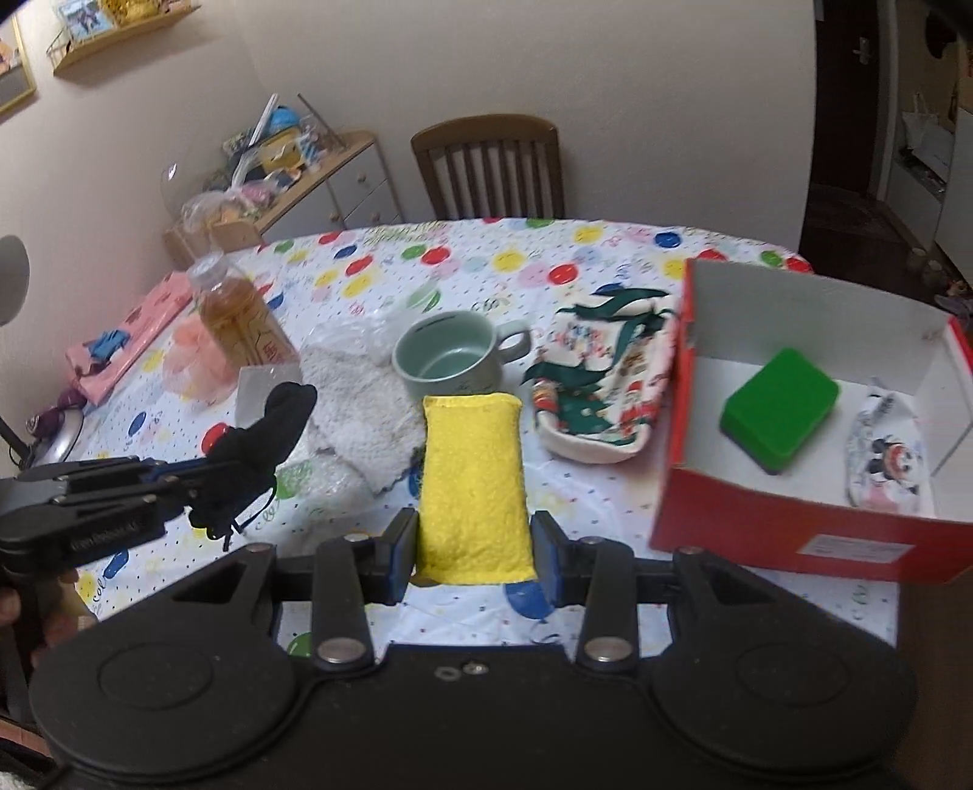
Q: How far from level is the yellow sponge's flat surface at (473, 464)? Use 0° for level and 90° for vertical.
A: 11 degrees
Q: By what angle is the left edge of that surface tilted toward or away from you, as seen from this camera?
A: 3 degrees away
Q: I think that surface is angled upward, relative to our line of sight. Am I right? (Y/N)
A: Y
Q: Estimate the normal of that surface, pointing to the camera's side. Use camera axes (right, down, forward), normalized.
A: x=-0.02, y=-0.72, z=-0.70
